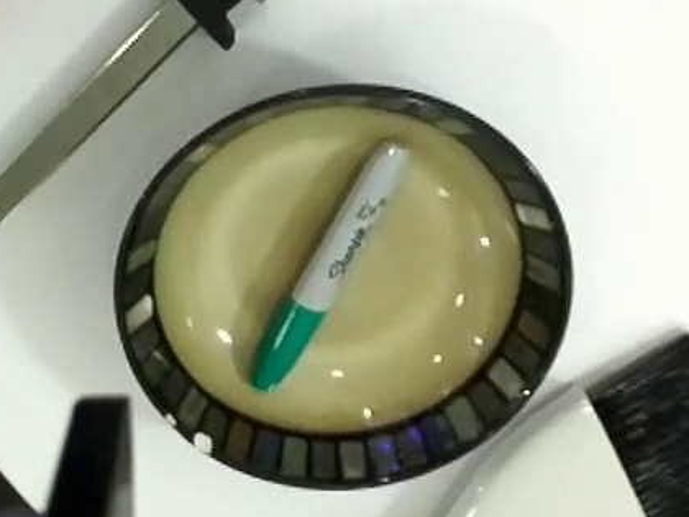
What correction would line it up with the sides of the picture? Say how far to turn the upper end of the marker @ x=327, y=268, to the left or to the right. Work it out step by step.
Ends: upper x=398, y=144; lower x=258, y=390
Result: turn it 30 deg to the left
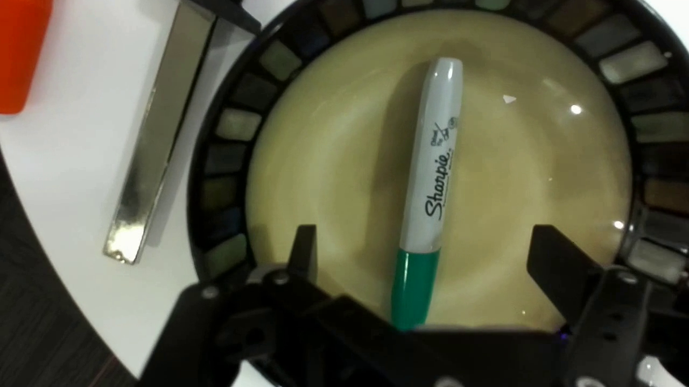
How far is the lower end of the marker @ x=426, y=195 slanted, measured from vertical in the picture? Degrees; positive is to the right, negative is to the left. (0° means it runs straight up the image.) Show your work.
Ends: lower x=405, y=331; upper x=448, y=57
Result: -9
